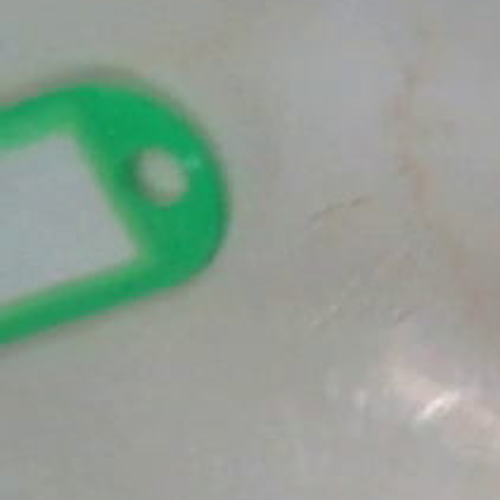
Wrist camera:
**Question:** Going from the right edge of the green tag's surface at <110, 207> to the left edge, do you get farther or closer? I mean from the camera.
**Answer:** farther

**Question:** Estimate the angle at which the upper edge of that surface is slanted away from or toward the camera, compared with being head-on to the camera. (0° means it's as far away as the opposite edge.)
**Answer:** 13° toward the camera

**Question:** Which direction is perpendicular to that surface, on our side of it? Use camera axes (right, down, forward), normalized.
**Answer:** (-0.50, 0.21, -0.84)

